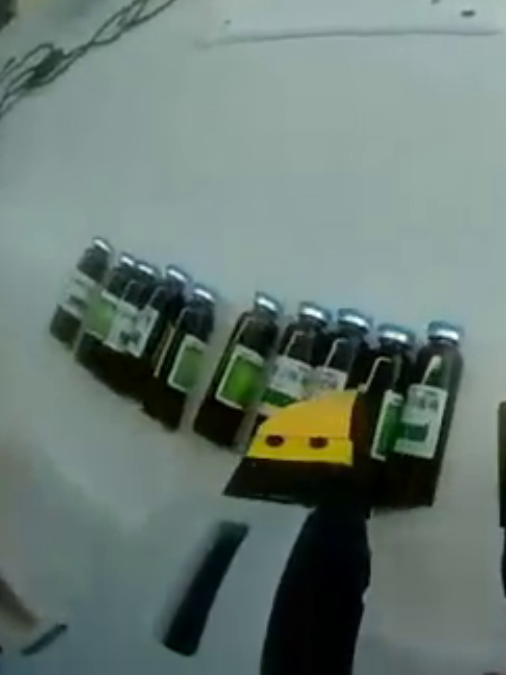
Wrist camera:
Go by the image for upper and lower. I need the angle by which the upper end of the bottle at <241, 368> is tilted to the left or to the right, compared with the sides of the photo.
23° to the right.

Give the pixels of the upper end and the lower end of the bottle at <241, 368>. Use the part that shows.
<272, 298> and <212, 439>

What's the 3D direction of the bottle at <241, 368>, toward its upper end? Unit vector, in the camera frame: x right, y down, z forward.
[0.43, -0.90, 0.11]

